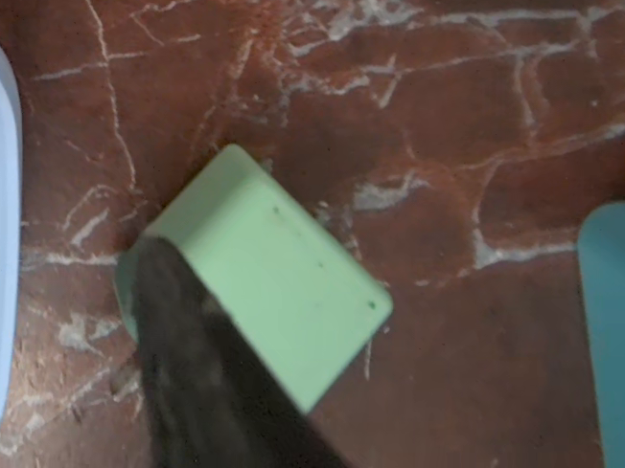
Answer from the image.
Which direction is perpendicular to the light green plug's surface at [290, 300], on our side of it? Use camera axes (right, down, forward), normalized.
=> x=0.38, y=0.38, z=-0.85
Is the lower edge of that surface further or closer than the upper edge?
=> further
